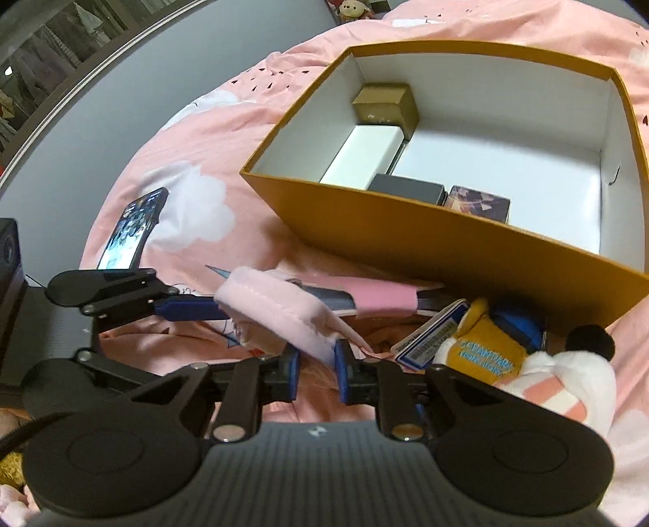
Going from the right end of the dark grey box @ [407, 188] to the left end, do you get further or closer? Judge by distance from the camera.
Further
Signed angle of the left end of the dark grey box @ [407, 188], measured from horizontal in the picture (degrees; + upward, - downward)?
12
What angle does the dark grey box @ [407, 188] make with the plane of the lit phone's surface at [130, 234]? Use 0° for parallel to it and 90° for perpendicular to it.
4 degrees
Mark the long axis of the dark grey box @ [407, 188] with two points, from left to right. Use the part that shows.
[368, 180] and [445, 197]
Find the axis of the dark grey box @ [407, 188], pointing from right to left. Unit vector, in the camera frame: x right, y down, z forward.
x=-0.76, y=-0.29, z=0.58
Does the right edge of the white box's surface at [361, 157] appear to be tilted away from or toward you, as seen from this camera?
Toward me
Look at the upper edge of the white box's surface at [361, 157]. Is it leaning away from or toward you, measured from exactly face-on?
Away from me
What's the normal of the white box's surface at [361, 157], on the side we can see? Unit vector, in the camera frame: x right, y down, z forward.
x=-0.40, y=-0.44, z=-0.80
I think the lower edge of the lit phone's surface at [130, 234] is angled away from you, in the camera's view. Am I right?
No
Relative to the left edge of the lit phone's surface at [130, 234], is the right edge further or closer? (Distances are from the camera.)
Closer
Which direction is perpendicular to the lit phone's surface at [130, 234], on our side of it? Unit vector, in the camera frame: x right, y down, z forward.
x=-0.30, y=-0.54, z=-0.78
